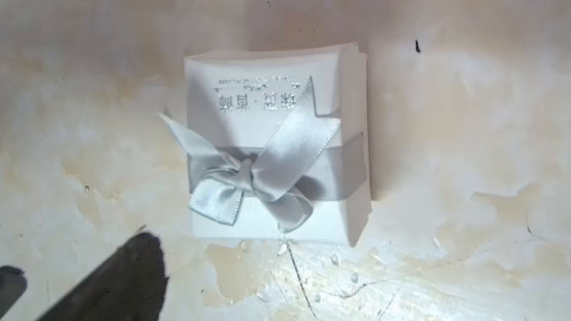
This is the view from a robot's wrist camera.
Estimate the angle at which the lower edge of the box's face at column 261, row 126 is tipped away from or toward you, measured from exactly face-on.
7 deg away
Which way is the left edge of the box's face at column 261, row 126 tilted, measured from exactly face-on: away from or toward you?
away
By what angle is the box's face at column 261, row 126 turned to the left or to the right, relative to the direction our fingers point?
17 deg left
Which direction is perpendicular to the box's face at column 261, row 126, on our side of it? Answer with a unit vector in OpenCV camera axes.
x=-0.43, y=0.18, z=-0.88
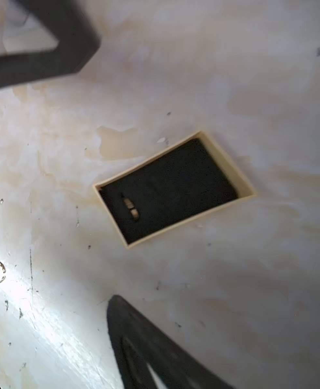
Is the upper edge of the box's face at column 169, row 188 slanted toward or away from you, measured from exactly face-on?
away
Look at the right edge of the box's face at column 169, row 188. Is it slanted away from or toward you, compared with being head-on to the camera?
away
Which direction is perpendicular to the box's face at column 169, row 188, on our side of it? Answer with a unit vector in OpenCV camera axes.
x=0.18, y=-0.19, z=-0.96
